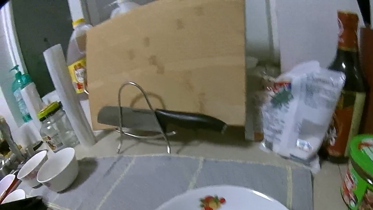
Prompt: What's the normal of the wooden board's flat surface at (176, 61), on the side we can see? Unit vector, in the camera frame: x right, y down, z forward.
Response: [-0.42, 0.08, -0.91]

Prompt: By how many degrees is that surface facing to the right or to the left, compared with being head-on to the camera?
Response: 27 deg to the left.

